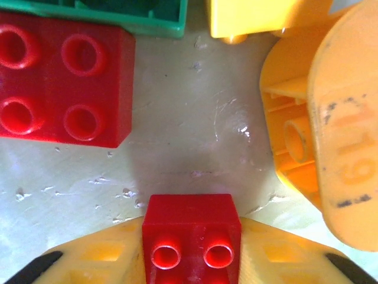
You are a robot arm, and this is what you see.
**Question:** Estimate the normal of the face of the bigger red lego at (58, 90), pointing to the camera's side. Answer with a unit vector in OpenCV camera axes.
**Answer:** [0.06, 0.28, -0.96]

